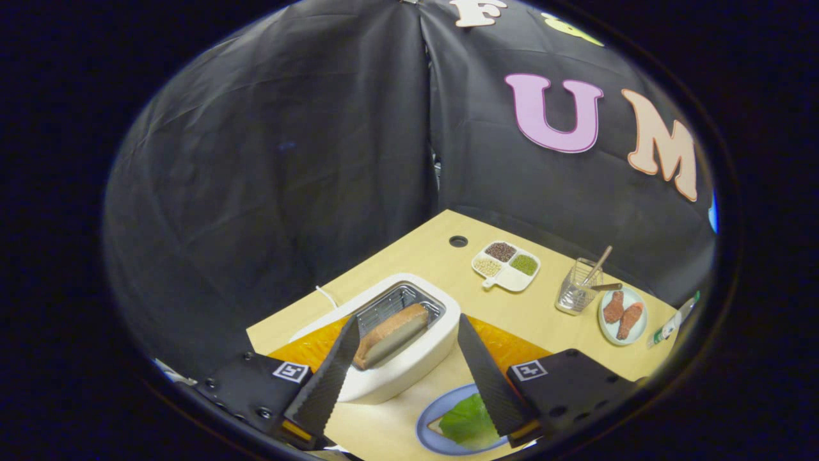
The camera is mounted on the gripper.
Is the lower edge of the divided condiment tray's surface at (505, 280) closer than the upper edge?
yep
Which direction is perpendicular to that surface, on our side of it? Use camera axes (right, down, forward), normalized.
x=-0.12, y=-0.77, z=-0.62
